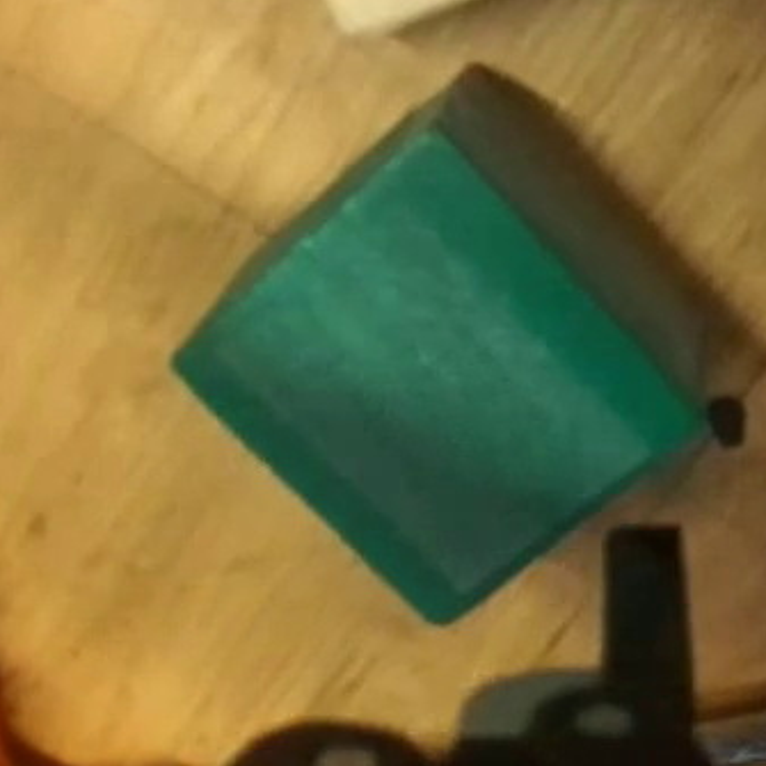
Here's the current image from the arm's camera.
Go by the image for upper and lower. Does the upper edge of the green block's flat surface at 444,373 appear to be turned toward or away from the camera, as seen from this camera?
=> toward
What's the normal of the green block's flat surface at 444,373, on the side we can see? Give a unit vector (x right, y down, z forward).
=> (-0.15, 0.35, -0.93)
